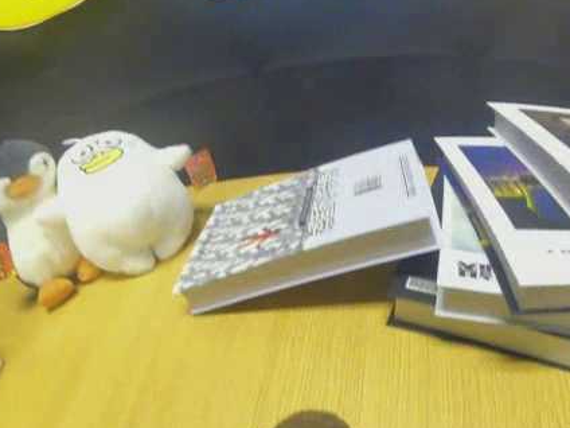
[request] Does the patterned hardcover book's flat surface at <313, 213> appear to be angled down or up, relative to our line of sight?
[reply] Up
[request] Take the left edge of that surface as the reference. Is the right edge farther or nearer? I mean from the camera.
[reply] Nearer
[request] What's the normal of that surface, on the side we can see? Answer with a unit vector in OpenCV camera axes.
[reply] [-0.47, -0.78, -0.42]
